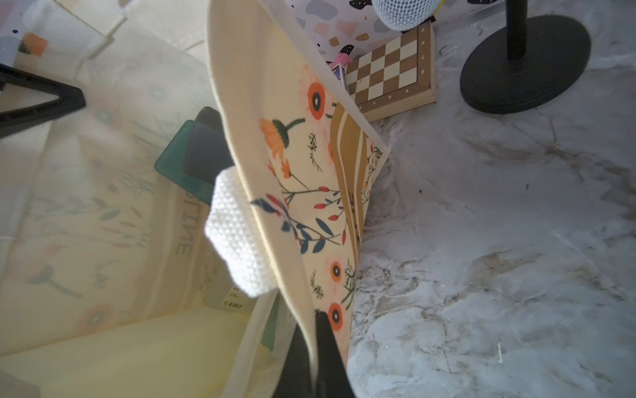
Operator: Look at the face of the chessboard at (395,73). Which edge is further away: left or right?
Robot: the left edge
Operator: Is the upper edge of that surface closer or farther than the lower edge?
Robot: farther
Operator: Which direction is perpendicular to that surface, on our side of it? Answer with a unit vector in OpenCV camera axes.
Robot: x=-0.61, y=-0.30, z=-0.74
